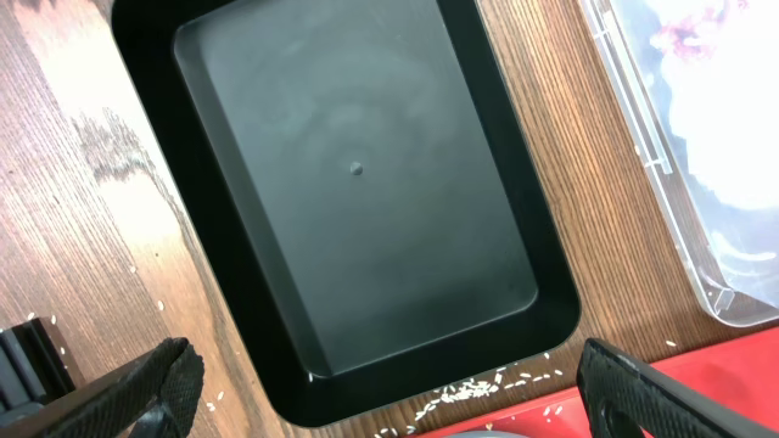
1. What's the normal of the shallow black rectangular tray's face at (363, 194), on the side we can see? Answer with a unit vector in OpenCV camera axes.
x=-0.05, y=0.10, z=-0.99
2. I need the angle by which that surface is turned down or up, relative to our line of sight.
Down by 2°
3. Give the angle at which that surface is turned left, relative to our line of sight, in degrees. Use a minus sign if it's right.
6
